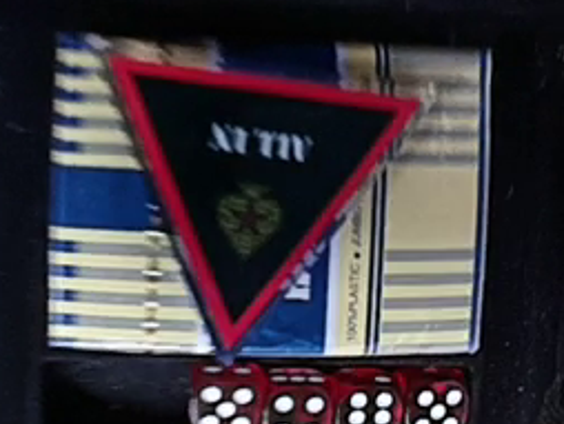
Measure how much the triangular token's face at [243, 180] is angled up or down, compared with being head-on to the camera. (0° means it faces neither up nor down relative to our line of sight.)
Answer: Down by 3°
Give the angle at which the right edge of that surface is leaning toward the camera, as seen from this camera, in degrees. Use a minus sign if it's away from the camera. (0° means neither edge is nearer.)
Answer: -4
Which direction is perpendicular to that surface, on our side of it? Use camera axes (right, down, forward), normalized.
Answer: [0.11, 0.09, -0.99]
